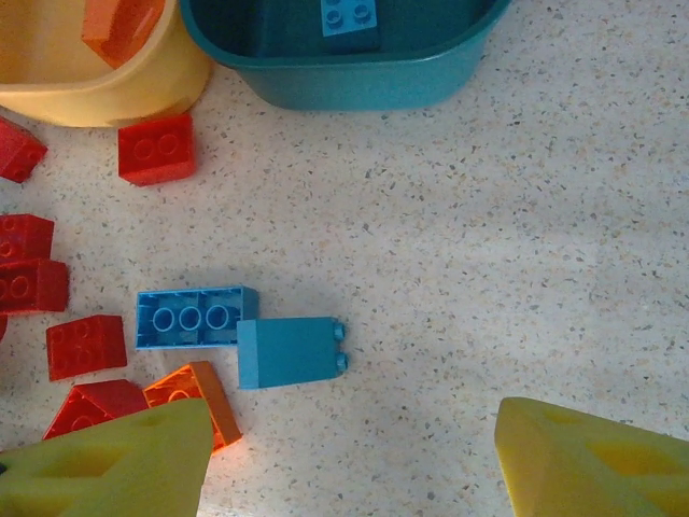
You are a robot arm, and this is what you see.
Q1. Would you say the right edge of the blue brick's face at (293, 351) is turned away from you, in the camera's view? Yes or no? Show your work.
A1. Normal (right, down, forward): [0.64, -0.21, -0.73]
Result: Yes.

